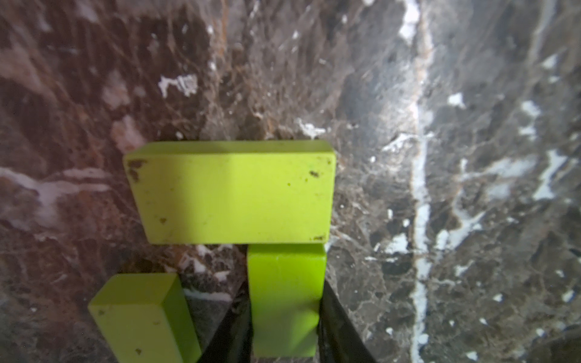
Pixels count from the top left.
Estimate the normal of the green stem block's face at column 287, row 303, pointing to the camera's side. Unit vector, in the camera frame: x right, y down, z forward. x=0.03, y=0.41, z=-0.91
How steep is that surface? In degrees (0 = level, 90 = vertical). 1 degree
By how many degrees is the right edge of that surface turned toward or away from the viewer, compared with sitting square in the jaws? 0 degrees
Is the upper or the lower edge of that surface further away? Lower
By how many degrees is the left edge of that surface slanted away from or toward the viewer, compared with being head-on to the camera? Toward by 1 degree
